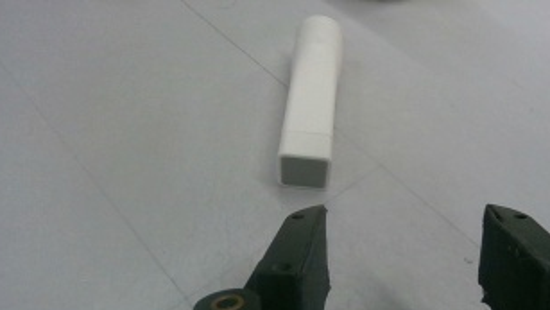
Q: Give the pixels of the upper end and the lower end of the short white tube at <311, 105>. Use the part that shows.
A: <322, 16> and <302, 187>
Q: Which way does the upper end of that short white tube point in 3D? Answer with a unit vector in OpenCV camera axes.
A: (0.14, -0.76, 0.64)
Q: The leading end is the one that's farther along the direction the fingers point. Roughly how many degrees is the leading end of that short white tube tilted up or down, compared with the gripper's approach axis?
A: Up by 40°
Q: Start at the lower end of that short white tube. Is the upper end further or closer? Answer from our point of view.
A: Further
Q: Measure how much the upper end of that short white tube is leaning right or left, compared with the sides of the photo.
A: Right by 7°
